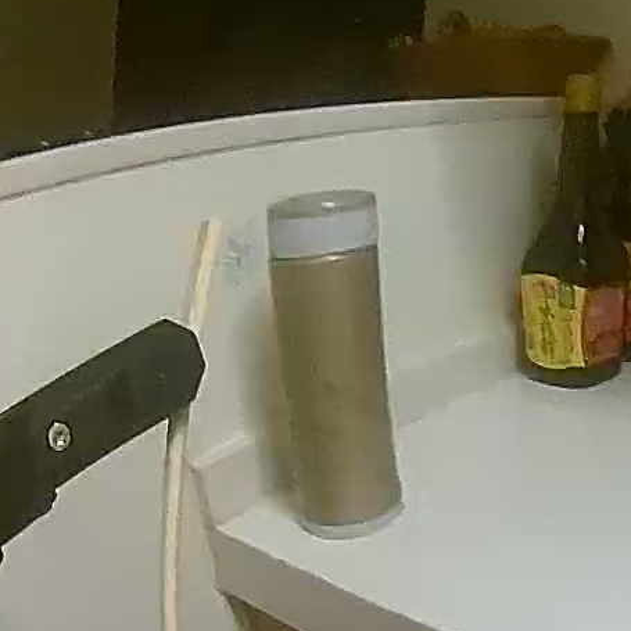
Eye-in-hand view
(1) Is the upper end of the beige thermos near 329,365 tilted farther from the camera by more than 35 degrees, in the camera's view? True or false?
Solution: False
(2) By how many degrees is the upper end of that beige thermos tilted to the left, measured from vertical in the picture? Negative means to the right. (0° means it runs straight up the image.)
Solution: 5
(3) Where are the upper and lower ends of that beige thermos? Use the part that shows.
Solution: 320,192 and 352,536
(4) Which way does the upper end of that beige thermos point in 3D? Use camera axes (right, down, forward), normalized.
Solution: (-0.10, -0.97, -0.24)
